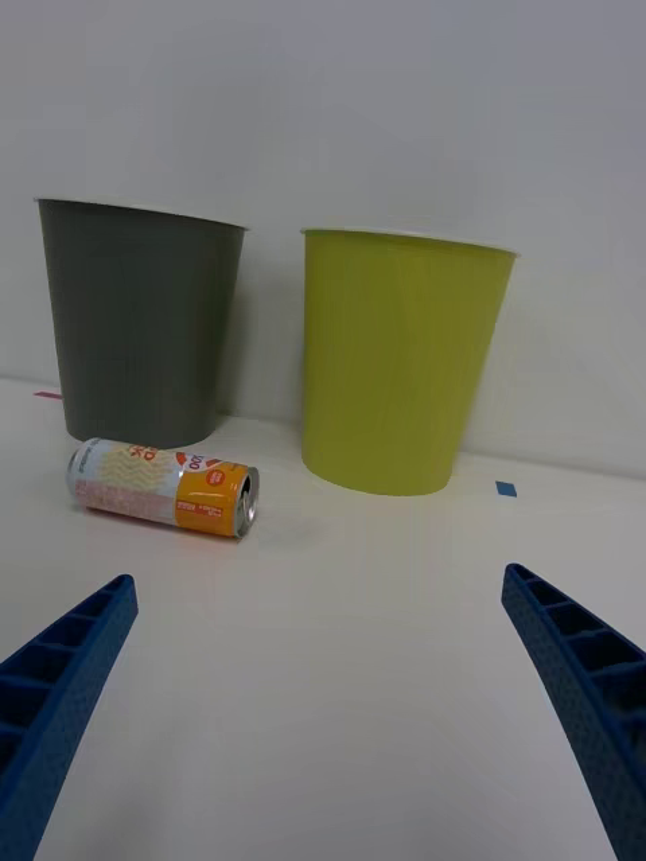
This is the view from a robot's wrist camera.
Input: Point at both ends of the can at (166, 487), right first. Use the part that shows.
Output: (257, 506) and (68, 467)
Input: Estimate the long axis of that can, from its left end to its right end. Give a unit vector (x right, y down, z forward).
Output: x=0.97, y=0.17, z=-0.15
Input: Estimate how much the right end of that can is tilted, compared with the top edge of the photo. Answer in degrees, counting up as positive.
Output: -12
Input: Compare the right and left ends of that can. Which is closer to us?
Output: right
